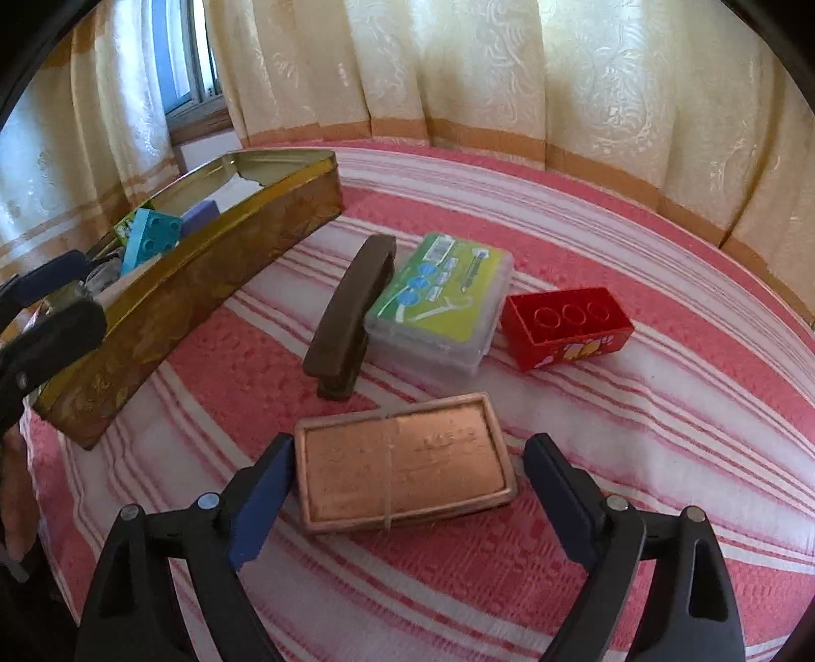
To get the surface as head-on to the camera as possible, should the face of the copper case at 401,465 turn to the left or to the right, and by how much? turn it 5 deg right
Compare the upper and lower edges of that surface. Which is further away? upper
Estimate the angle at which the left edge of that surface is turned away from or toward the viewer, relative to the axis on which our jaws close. 3 deg away
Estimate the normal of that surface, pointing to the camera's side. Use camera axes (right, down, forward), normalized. [-0.06, -0.62, -0.79]
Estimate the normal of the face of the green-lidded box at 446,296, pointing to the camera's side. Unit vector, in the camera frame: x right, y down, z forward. [-0.04, -0.64, -0.77]
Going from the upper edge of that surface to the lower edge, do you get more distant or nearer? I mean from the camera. nearer
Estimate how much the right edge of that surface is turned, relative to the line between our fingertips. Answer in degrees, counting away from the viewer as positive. -2
